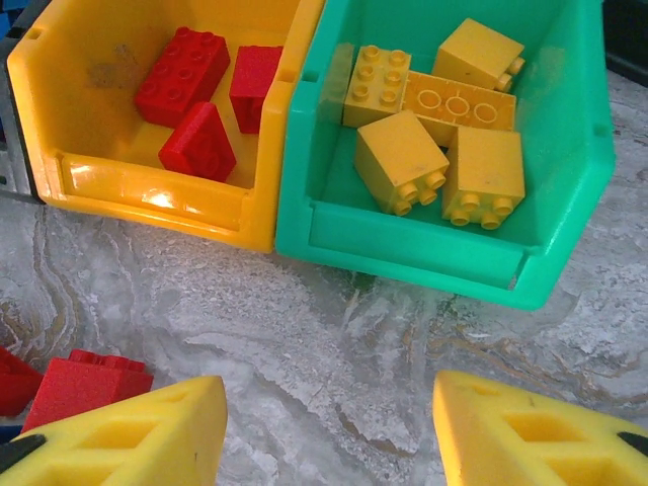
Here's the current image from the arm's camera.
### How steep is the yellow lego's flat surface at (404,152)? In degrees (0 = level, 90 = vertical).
1 degree

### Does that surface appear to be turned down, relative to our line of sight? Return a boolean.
False

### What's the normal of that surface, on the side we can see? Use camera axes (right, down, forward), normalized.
(0.00, -0.39, -0.92)

